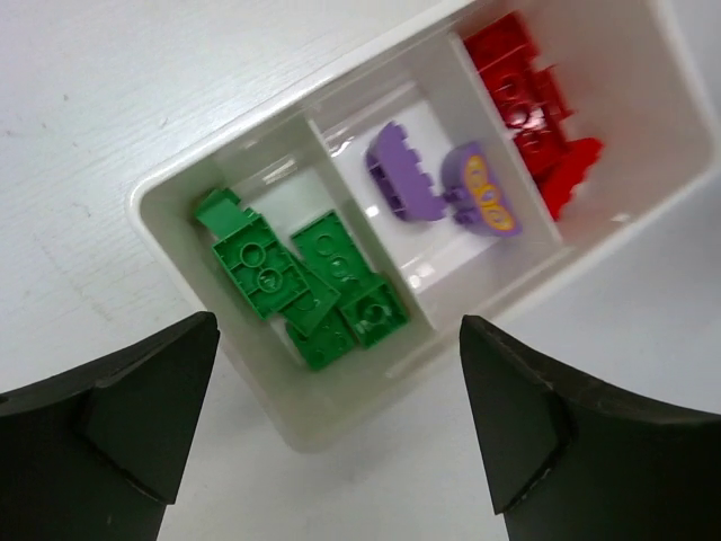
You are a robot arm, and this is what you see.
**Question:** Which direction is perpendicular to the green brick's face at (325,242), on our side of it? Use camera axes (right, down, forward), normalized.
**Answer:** [0.16, 0.08, -0.98]

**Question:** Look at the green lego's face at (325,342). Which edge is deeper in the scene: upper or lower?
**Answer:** lower

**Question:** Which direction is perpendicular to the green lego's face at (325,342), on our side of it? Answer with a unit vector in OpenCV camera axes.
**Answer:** [0.19, 0.16, -0.97]

